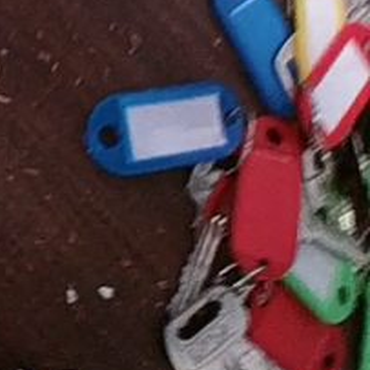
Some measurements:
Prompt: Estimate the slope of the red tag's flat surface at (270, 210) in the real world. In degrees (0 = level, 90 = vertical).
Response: 19°

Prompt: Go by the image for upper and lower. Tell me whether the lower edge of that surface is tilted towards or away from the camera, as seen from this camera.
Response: towards

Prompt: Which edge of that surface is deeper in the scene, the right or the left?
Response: right

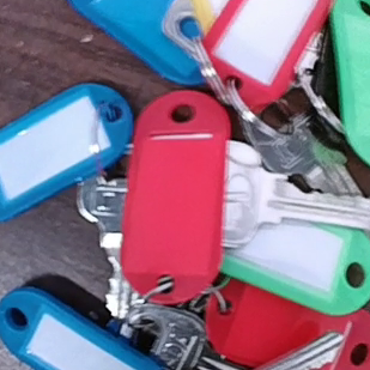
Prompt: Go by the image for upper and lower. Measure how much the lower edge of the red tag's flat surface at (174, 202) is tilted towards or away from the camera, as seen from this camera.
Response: towards by 17°

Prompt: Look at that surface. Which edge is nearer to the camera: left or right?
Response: right

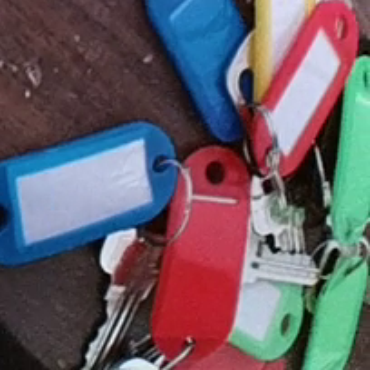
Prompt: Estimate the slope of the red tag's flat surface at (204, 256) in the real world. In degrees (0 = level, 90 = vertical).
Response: 21°

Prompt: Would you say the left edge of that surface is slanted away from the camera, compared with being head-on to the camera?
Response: no

